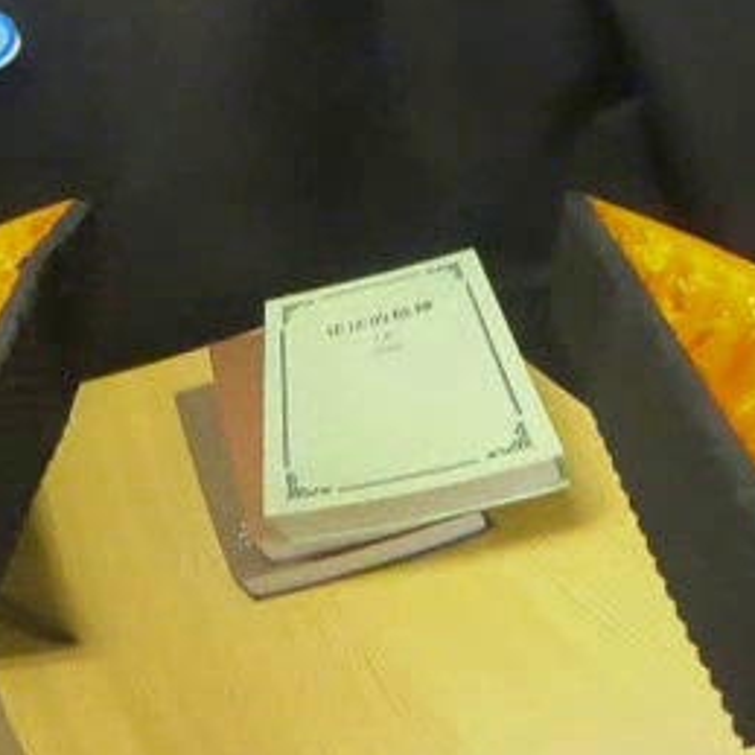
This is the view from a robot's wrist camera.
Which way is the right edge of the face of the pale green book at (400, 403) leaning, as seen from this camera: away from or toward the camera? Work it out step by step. Normal (right, down, forward): x=-0.35, y=-0.66, z=-0.67
Result: toward the camera
